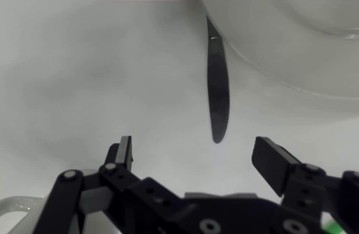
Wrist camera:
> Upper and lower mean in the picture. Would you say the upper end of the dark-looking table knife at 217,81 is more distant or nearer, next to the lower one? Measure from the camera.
Nearer
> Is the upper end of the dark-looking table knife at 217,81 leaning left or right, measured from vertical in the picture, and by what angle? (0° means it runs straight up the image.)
Left by 3 degrees
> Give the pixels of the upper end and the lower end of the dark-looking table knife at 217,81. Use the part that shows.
214,14 and 221,143
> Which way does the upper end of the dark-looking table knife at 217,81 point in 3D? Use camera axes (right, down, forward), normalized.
x=-0.11, y=-0.93, z=-0.34
